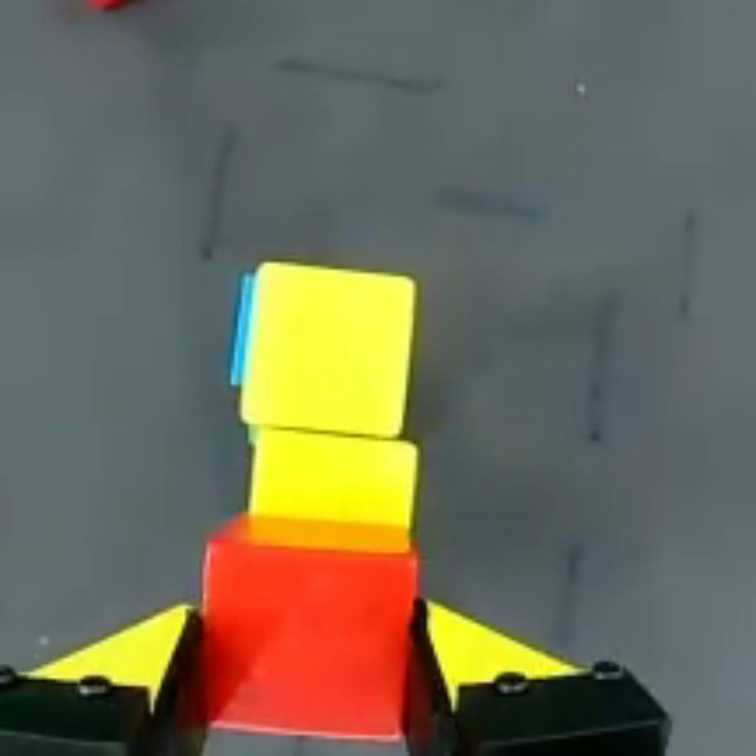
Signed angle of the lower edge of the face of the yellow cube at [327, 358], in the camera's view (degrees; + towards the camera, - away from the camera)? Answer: 1
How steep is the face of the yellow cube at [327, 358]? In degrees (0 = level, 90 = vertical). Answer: 1°
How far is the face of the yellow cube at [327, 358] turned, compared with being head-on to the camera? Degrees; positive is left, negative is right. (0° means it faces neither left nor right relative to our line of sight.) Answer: -4
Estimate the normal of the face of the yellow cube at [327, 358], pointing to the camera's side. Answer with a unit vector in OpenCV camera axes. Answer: (0.14, 0.00, -0.99)
